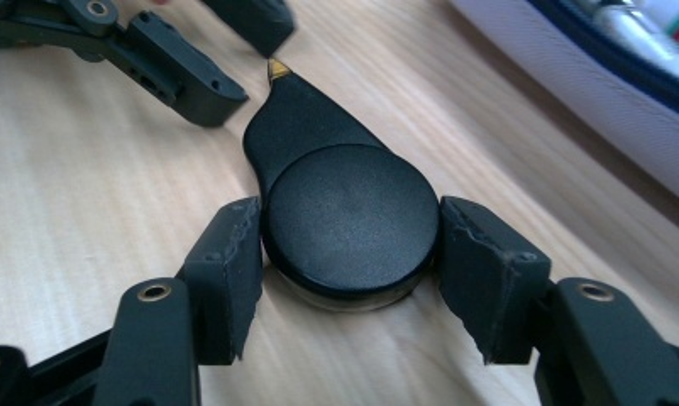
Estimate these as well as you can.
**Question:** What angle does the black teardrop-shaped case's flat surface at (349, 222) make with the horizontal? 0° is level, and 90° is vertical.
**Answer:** 3°

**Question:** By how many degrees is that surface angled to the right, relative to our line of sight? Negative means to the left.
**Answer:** 1

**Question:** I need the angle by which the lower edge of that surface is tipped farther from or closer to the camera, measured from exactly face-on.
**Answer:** closer to the camera by 26°

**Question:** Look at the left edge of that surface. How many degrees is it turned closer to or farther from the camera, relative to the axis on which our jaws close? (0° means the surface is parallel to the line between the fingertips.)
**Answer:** farther from the camera by 3°

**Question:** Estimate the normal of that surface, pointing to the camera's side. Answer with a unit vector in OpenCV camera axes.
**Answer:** x=0.00, y=-0.48, z=-0.88

